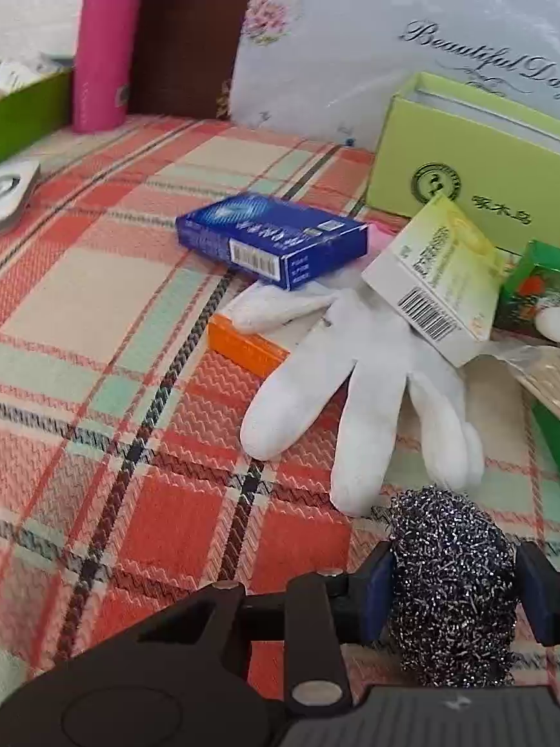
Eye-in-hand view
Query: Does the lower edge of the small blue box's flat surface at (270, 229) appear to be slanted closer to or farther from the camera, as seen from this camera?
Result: closer
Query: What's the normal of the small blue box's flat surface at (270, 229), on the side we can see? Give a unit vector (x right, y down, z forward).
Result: [-0.13, -0.77, -0.62]
